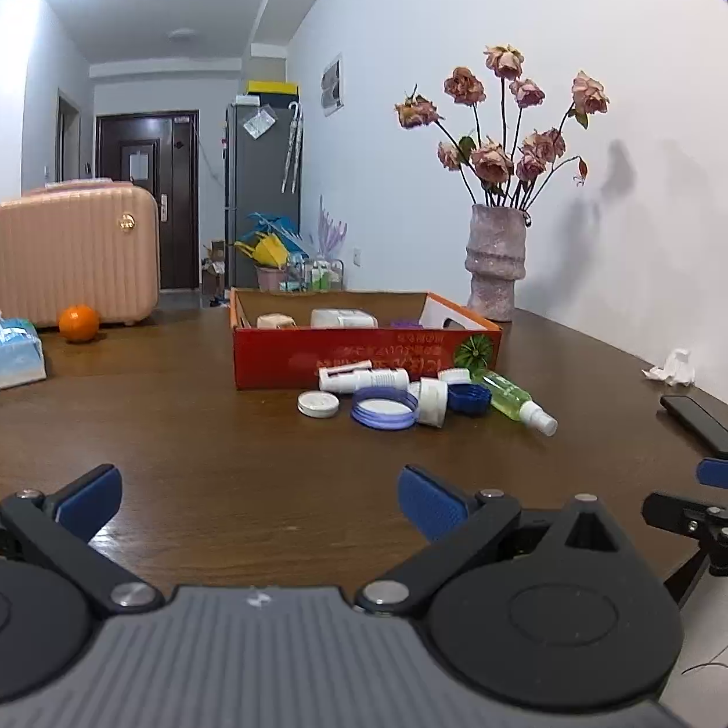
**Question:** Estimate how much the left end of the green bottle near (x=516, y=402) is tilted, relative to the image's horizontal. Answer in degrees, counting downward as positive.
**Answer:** -39

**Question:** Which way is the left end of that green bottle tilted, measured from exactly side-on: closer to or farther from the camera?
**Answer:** Farther.

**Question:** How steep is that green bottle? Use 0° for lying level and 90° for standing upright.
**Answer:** 7 degrees.

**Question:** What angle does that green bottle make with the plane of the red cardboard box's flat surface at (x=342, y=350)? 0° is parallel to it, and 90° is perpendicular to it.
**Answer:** 81 degrees.

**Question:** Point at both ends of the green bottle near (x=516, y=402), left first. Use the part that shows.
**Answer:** (x=476, y=370) and (x=554, y=434)

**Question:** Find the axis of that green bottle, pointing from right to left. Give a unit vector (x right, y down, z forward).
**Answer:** [-0.41, -0.43, 0.80]

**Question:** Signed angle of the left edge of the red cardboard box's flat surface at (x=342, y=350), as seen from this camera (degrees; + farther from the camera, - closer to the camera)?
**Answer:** -15

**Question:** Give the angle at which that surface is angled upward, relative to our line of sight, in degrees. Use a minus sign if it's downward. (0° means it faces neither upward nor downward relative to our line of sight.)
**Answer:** -21

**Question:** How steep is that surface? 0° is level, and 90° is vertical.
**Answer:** 87 degrees.

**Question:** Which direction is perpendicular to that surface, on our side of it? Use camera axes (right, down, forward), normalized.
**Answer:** [0.28, 0.38, -0.88]

